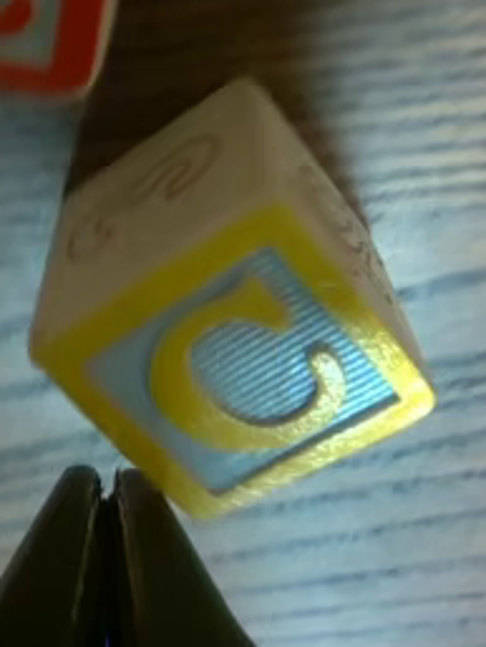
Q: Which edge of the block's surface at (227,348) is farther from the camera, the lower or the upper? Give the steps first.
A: Normal (right, down, forward): (0.06, 0.51, -0.86)
Result: Lower
